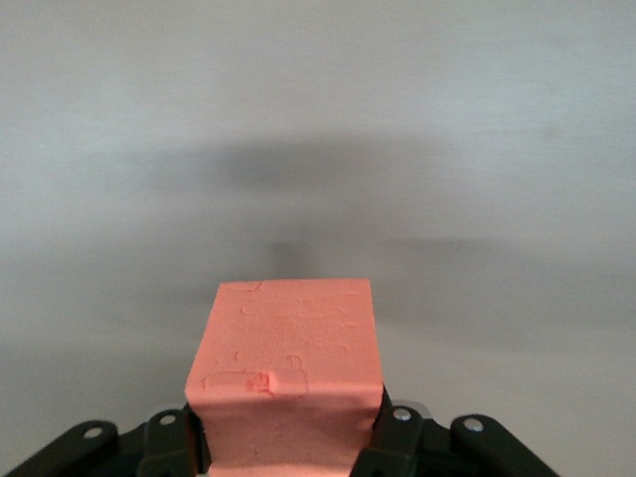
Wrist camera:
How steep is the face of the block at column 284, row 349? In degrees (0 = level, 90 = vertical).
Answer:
76°
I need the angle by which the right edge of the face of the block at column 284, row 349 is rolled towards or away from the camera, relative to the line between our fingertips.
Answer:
0°
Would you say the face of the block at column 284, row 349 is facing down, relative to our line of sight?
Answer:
no
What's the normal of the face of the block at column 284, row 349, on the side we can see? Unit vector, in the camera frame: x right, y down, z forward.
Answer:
x=-0.02, y=-0.87, z=-0.49
